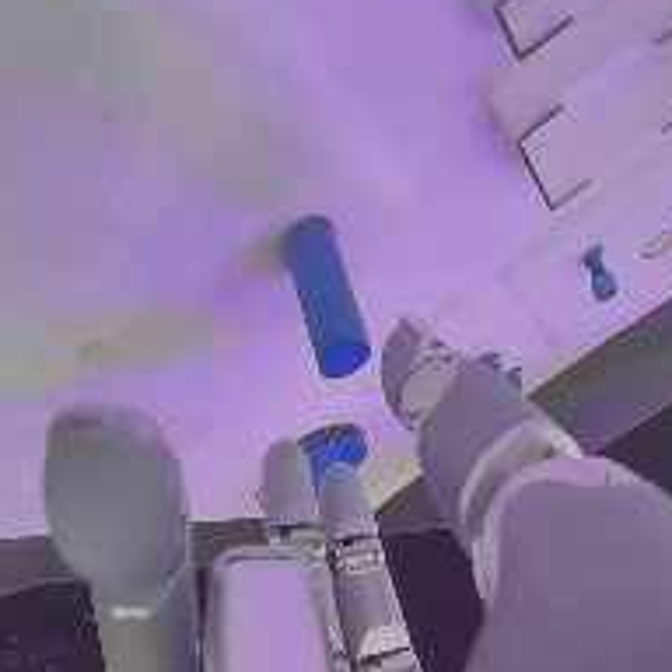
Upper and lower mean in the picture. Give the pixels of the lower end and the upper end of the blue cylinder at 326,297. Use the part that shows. 351,372 and 302,220
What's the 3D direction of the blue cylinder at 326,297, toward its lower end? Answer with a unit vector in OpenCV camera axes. (0.31, 0.75, -0.58)
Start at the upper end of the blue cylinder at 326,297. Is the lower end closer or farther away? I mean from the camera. Closer.
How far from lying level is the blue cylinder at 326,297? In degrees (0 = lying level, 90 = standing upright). 86°.
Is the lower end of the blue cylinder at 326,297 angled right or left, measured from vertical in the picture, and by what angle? 18° right.
